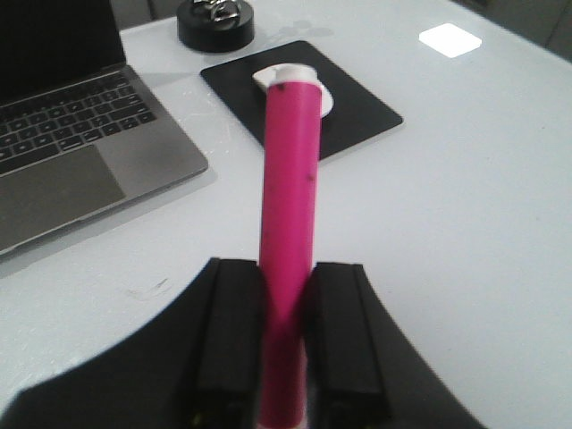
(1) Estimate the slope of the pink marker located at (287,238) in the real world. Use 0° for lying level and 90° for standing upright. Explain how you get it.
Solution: Ends: upper (294,64); lower (280,428)
Axis, lower to upper (right, down, forward): (0.04, -1.00, -0.05)
Up: (0.04, -0.63, -0.78)
Result: 42 degrees.
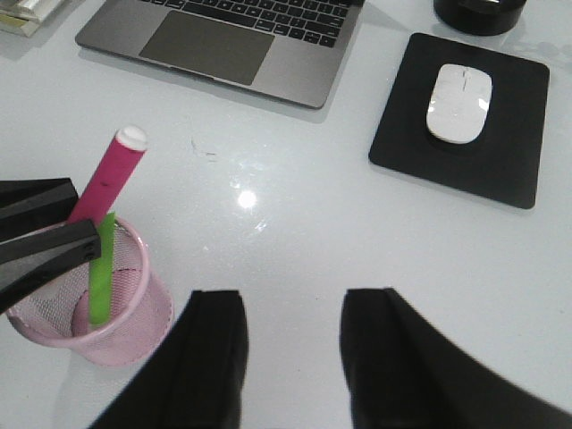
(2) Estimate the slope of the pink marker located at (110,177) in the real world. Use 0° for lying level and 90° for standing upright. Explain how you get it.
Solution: Ends: upper (139,128); lower (79,228)
Axis, lower to upper (right, down, forward): (0.59, -0.64, -0.49)
Up: (0.02, -0.47, -0.88)
Result: 48 degrees.
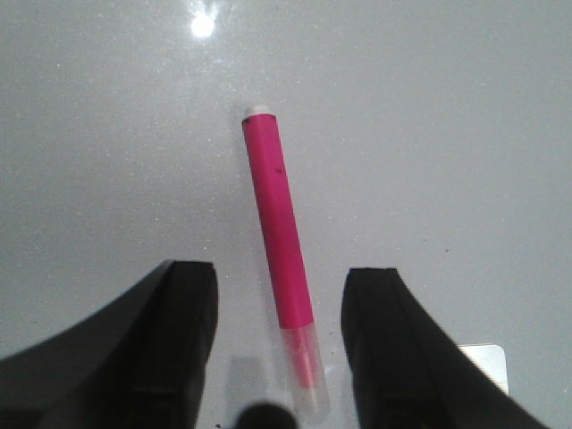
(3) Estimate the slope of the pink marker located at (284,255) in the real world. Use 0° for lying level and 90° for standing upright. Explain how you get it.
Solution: Ends: upper (254,107); lower (316,419)
Axis, lower to upper (right, down, forward): (-0.20, -0.98, -0.02)
Up: (0.05, -0.06, -1.00)
Result: 4 degrees.
